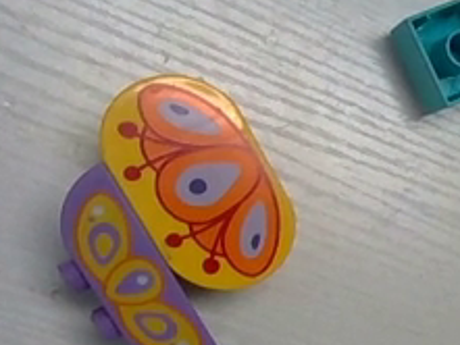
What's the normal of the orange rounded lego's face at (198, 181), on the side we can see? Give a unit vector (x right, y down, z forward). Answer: (0.11, -0.08, -0.99)
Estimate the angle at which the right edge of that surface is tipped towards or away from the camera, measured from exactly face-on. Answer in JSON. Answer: {"direction": "away", "degrees": 4}
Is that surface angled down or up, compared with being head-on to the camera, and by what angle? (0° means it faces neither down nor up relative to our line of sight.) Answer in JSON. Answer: {"direction": "up", "degrees": 4}
